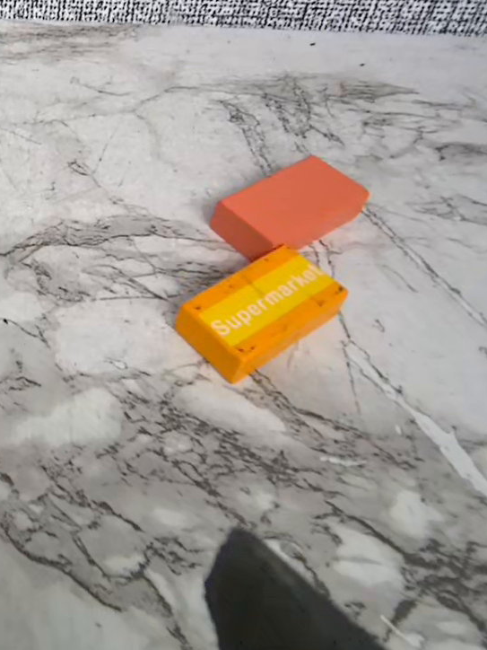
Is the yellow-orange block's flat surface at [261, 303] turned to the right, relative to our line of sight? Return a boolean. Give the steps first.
Normal (right, down, forward): x=0.33, y=-0.61, z=-0.72
Result: True
